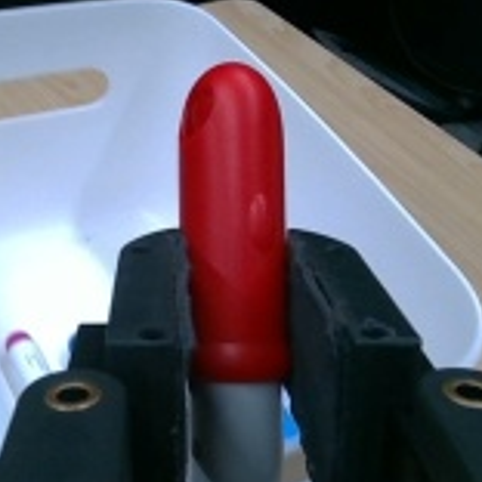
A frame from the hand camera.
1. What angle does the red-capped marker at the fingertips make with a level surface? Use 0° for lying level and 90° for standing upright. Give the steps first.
Ends: upper (224,63); lower (245,382)
Axis, lower to upper (right, down, forward): [-0.07, -0.99, 0.13]
Up: [0.15, -0.71, -0.69]
Result: 37°
